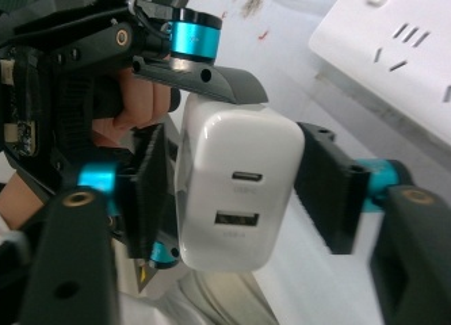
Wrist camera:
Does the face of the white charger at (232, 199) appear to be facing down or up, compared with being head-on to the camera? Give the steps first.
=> Normal (right, down, forward): (0.09, 0.32, -0.94)
Result: down
